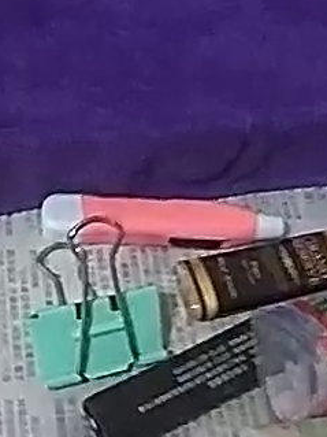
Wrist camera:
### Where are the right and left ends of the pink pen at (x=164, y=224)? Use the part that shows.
(x=288, y=226) and (x=39, y=220)

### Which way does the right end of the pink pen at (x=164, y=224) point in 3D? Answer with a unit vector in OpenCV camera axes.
(0.98, 0.03, 0.19)

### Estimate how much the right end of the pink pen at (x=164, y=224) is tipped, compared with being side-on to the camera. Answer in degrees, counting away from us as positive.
12

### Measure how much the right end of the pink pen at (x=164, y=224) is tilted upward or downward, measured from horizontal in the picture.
Downward by 1°

